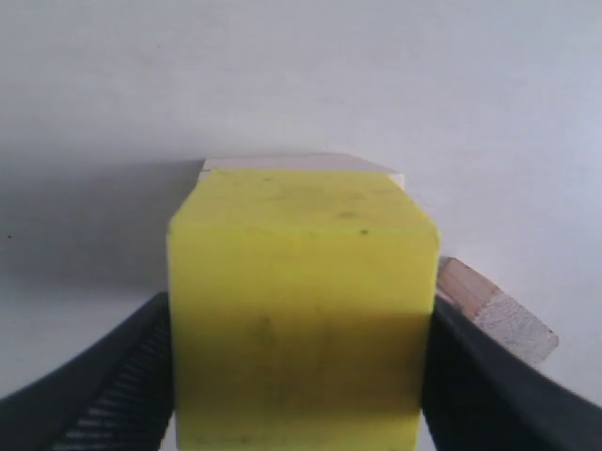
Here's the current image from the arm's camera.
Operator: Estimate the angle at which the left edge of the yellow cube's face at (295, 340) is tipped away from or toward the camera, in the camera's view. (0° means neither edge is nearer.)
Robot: toward by 3°
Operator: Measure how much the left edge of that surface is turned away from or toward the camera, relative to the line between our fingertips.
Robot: toward by 3°
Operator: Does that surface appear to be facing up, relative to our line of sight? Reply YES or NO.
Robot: NO
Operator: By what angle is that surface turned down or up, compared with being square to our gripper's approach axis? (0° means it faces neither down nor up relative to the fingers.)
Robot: up by 7°
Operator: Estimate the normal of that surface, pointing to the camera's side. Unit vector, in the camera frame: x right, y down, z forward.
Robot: (0.06, 0.28, -0.96)
